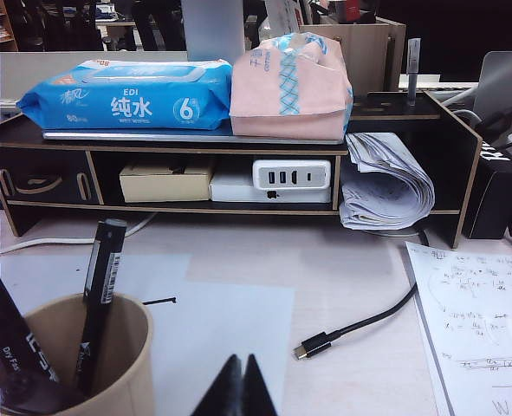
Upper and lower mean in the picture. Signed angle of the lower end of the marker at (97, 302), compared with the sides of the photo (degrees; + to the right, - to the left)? -10
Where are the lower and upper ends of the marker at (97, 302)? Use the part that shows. (82, 395) and (112, 219)
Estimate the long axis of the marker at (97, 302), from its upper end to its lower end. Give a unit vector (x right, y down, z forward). x=-0.19, y=0.98, z=0.06
